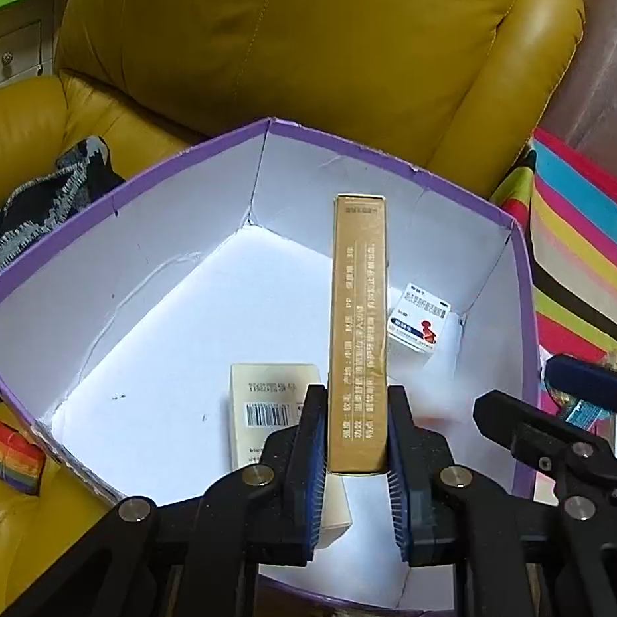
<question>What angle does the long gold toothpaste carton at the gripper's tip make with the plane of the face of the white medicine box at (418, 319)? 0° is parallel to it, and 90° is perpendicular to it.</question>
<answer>27°.</answer>
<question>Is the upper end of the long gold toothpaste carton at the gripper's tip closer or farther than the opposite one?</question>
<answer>Farther.</answer>
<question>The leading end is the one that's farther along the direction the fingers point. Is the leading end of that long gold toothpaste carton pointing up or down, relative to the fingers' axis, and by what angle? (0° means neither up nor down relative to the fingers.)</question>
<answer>57° up.</answer>
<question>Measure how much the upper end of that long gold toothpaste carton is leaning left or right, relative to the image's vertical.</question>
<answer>0°.</answer>
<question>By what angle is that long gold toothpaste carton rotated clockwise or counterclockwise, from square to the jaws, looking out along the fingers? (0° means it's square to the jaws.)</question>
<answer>0°.</answer>
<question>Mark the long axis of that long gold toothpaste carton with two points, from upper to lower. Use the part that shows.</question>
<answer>(359, 194) and (358, 475)</answer>
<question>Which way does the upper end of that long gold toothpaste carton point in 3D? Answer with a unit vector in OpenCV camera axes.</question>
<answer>[0.04, -0.97, 0.25]</answer>
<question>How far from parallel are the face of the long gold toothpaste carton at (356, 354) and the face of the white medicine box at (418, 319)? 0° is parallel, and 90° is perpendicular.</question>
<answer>31°.</answer>
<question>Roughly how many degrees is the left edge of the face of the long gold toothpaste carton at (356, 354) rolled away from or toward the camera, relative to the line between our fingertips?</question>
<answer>0°.</answer>
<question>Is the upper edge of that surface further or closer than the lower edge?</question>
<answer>Further.</answer>
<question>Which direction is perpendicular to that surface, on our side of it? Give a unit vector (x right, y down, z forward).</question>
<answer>[-0.08, -0.25, -0.96]</answer>
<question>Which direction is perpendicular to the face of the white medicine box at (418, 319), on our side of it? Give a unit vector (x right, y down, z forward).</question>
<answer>[0.20, -0.65, -0.73]</answer>
